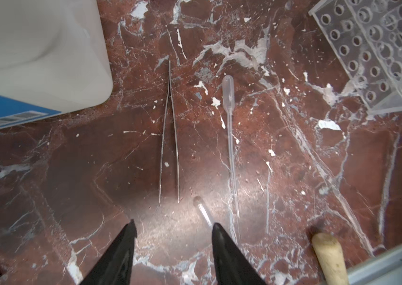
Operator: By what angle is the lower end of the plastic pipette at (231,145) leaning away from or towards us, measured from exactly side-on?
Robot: away by 5 degrees
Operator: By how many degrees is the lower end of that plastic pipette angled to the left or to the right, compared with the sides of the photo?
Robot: right by 4 degrees
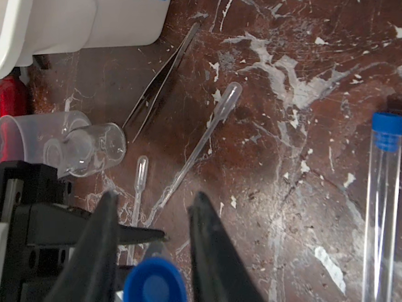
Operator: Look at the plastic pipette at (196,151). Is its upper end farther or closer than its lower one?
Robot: closer
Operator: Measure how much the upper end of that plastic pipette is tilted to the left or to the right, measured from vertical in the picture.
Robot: right by 33 degrees
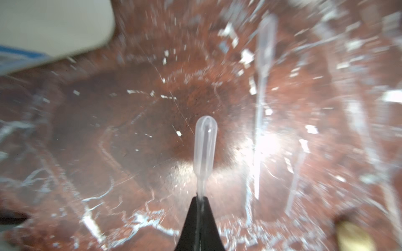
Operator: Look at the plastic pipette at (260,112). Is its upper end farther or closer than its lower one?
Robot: closer
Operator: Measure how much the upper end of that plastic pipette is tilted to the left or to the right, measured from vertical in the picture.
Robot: right by 4 degrees
